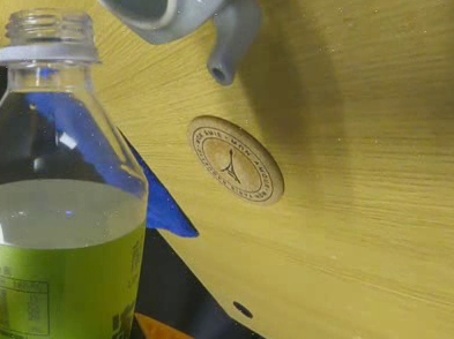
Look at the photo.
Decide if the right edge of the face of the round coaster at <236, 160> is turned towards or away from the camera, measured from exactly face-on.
Towards

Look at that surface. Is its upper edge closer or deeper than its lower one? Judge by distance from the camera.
Closer

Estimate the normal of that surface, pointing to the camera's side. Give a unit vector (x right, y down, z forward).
(-0.56, 0.67, -0.49)

